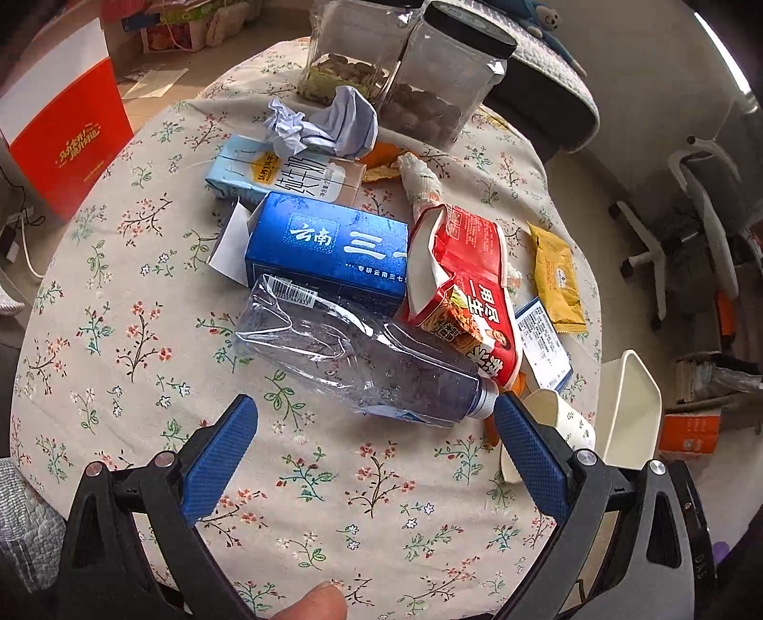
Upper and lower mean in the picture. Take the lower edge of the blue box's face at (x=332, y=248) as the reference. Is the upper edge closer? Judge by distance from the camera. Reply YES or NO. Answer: NO
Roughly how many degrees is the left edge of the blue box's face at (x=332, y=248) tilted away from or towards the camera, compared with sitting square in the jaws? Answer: 16 deg towards the camera
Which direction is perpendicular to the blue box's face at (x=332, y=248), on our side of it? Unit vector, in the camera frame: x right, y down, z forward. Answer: [0.31, -0.24, -0.92]
